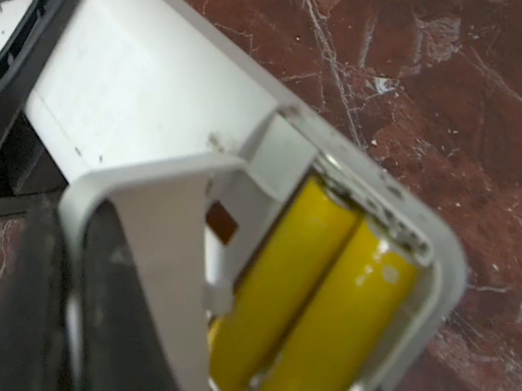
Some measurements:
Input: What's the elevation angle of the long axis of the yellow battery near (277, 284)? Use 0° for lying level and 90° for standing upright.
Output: 5 deg.
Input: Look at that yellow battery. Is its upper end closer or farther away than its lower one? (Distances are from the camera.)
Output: Closer.
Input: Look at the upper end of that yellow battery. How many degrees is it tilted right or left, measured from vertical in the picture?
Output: 33 deg right.
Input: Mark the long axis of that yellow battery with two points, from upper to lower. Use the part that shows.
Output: (335, 193) and (214, 383)
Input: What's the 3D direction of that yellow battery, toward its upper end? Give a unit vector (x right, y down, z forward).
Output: x=0.56, y=-0.77, z=-0.29
